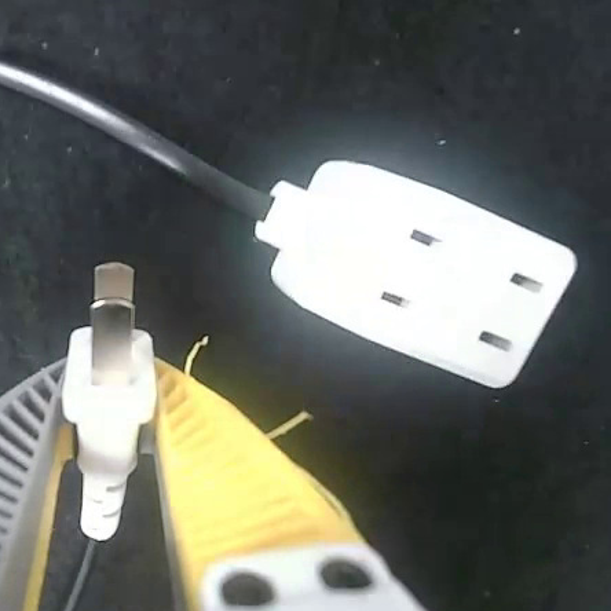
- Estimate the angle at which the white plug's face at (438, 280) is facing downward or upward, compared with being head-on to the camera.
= Downward by 11°.
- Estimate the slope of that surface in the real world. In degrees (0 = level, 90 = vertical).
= 6°.
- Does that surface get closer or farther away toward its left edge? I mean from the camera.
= Closer.
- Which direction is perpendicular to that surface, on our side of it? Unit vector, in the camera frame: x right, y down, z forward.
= x=0.18, y=0.22, z=-0.96
